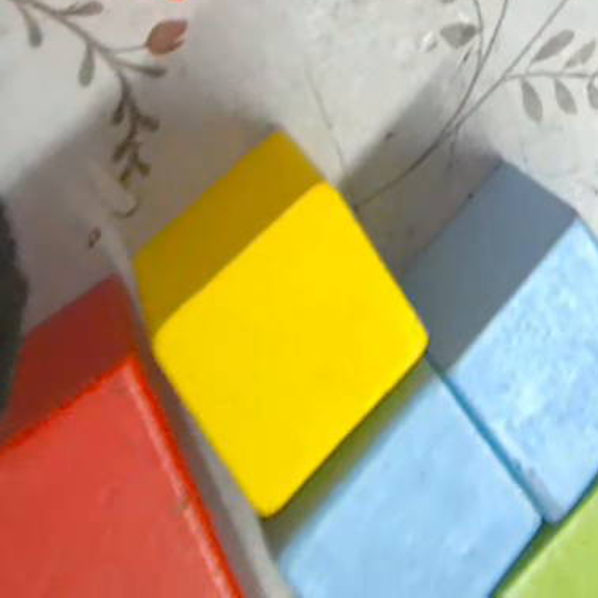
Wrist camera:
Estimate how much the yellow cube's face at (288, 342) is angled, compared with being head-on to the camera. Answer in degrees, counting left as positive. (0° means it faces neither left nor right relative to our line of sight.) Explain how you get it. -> Normal (right, down, forward): x=0.21, y=0.33, z=-0.92
Result: -12
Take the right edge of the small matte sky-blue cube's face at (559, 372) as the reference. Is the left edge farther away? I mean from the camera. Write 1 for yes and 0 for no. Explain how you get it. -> Normal (right, down, forward): x=0.25, y=0.33, z=-0.91
Result: 0
